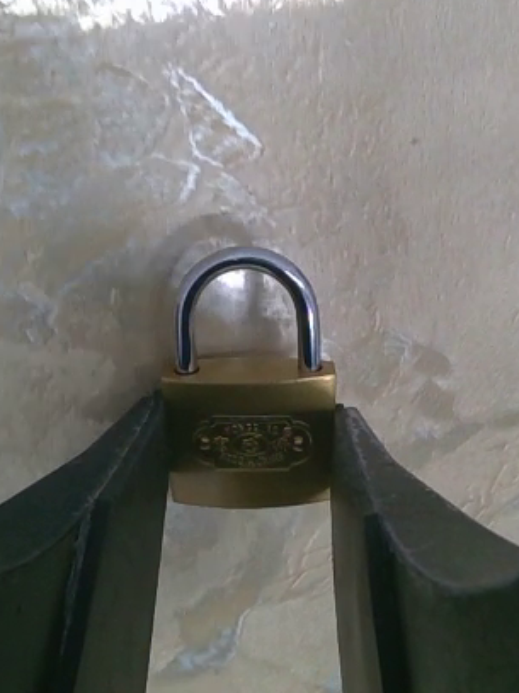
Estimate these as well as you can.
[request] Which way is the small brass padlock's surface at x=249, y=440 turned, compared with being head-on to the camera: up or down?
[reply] Down
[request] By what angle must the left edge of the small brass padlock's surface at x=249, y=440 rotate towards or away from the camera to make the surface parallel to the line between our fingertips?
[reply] Turn it towards the camera by 2 deg
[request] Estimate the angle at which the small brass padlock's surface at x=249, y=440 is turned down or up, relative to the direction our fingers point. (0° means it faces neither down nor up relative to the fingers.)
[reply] Up by 27 deg
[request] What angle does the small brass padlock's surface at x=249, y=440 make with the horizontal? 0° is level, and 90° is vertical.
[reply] 22 deg
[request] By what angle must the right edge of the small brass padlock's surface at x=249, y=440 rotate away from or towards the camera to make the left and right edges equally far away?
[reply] Turn it away from the camera by 4 deg
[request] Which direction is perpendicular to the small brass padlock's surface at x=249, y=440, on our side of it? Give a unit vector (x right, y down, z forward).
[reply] (-0.05, 0.41, -0.91)
